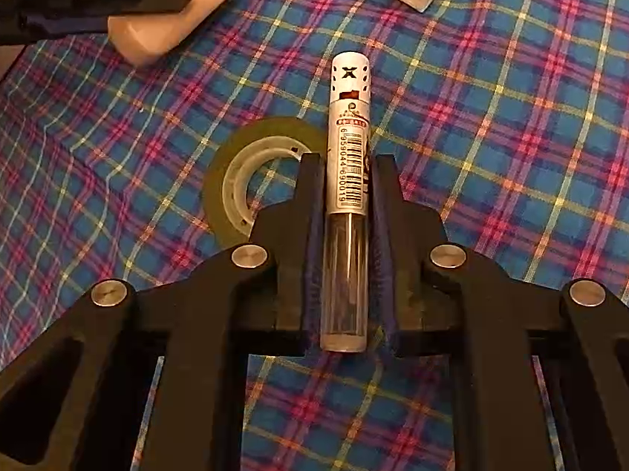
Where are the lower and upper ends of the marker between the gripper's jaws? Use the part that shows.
(345, 352) and (348, 52)
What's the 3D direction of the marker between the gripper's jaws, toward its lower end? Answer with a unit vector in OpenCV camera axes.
x=-0.04, y=0.99, z=-0.15
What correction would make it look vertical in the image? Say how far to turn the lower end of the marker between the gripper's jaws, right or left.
turn it 1° right
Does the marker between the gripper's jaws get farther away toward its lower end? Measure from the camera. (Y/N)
N
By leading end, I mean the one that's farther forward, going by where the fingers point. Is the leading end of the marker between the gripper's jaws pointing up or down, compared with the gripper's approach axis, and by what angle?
43° up
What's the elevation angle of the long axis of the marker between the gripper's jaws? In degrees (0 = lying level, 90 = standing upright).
1°
